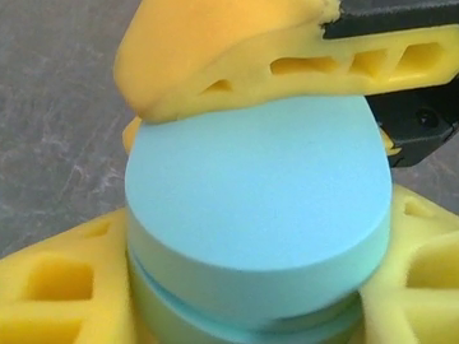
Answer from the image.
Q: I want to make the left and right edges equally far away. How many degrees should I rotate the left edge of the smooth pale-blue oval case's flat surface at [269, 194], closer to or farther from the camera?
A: turn it 3 degrees farther from the camera
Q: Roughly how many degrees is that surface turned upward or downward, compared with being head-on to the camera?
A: 45 degrees up
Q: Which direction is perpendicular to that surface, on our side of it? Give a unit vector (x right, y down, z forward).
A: [-0.01, -0.74, -0.67]
